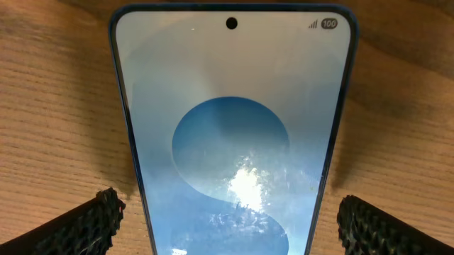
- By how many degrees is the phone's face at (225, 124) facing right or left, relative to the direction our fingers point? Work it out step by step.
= Normal (right, down, forward): [-0.01, 0.40, -0.92]
Fingers: [0.01, -0.44, 0.90]
Result: 0 degrees
